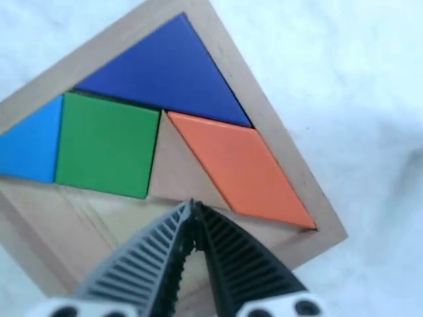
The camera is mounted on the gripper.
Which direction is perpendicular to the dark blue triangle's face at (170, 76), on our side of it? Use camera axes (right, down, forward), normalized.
(0.02, 0.19, -0.98)
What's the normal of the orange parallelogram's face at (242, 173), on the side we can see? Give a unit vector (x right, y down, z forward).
(0.06, 0.20, -0.98)
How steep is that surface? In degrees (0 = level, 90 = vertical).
1 degree
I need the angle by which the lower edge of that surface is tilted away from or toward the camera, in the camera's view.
15 degrees away from the camera
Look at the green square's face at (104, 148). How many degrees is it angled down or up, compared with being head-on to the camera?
11 degrees down
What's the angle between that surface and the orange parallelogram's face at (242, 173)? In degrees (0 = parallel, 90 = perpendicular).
2 degrees
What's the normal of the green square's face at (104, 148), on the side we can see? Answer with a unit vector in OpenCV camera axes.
(0.03, 0.21, -0.98)
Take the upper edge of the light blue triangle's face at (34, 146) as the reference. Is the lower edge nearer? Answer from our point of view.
No
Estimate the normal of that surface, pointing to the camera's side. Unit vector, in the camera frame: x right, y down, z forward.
(0.01, 0.20, -0.98)
